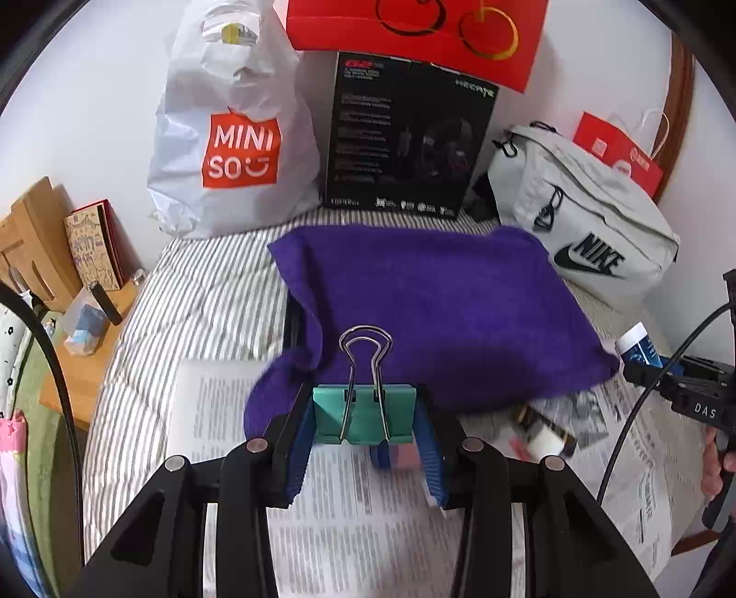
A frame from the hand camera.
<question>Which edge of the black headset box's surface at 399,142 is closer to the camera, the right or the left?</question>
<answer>Left.</answer>
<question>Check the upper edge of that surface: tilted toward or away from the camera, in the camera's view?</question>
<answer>Toward.</answer>
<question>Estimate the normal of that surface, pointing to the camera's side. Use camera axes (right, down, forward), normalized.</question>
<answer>(0.08, 0.74, -0.66)</answer>
